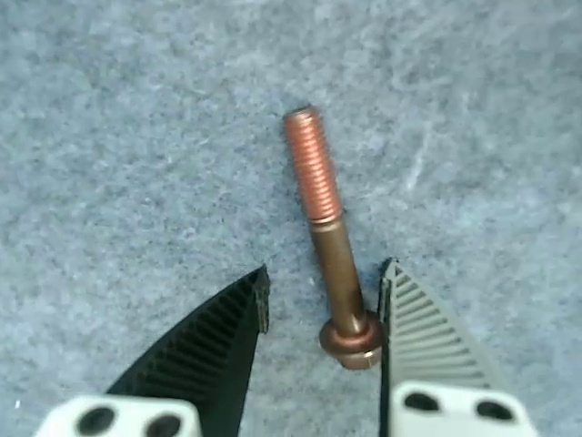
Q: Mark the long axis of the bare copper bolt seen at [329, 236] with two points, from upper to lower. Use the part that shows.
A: [299, 109] and [361, 369]
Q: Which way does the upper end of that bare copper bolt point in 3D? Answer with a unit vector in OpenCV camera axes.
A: [-0.24, -0.88, -0.40]
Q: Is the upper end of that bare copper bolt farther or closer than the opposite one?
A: closer
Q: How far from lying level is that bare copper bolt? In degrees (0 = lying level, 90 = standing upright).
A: 2 degrees
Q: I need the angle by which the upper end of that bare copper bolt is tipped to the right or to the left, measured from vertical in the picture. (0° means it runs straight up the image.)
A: to the left by 13 degrees
